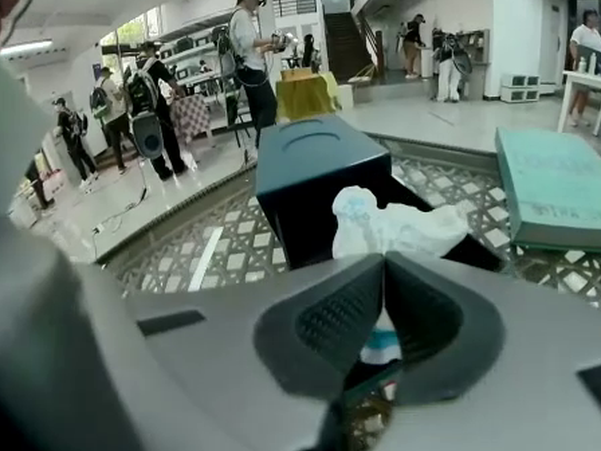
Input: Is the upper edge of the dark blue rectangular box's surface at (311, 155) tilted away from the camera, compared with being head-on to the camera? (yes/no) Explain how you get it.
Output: Normal (right, down, forward): [-0.27, -0.71, -0.65]
Result: yes
